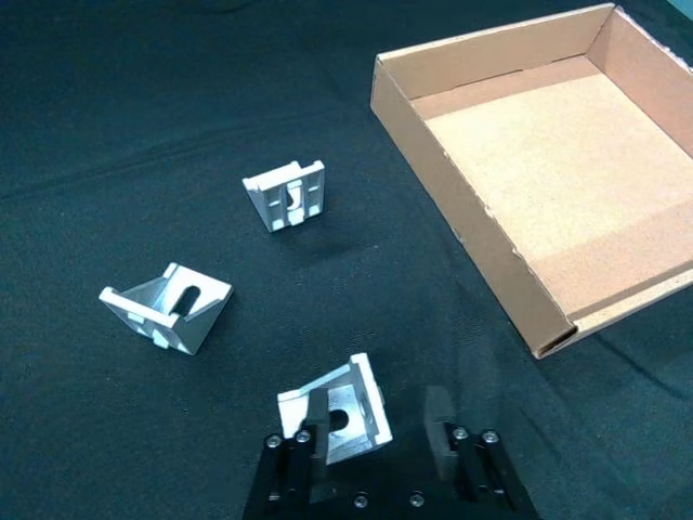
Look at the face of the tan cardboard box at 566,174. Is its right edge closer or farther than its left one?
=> farther
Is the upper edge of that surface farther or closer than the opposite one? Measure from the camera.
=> farther
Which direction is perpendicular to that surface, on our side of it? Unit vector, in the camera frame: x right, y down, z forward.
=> (0.09, -0.49, -0.87)
